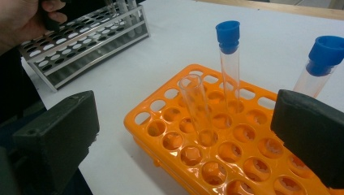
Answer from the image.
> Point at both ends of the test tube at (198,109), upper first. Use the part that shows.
(188,75) and (209,146)
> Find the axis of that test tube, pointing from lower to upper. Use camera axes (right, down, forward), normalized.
(-0.29, -0.68, -0.67)
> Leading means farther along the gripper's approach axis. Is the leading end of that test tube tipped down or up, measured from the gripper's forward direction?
Down.
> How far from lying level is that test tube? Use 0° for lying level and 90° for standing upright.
83 deg.
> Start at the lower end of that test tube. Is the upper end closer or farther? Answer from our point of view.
Closer.
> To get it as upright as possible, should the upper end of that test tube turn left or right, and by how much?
Turn it right by 7 deg.
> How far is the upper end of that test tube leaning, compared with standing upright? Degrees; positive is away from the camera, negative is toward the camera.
0
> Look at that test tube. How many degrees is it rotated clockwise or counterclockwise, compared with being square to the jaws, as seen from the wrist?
Counterclockwise by 20 deg.
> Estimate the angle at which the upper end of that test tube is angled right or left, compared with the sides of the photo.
Left by 17 deg.
